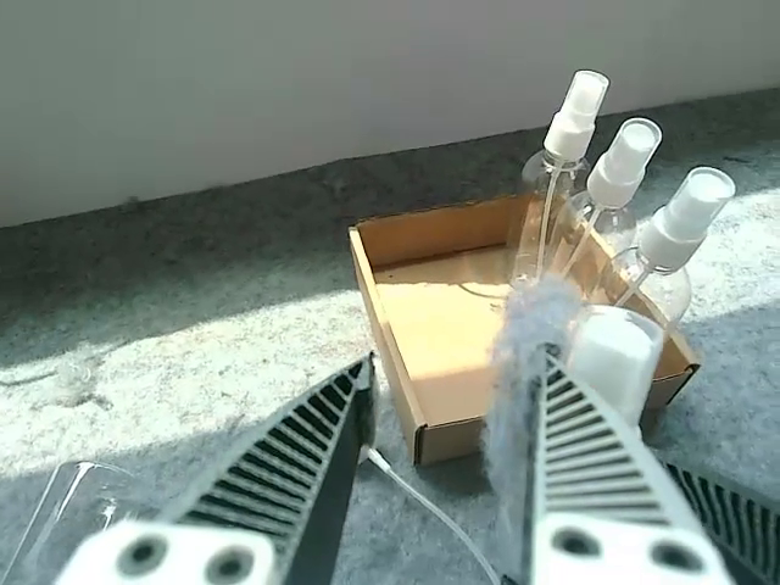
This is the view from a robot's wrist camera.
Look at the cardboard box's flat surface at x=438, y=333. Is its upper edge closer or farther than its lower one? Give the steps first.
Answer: Normal (right, down, forward): (0.01, -0.66, -0.75)
Result: Farther.
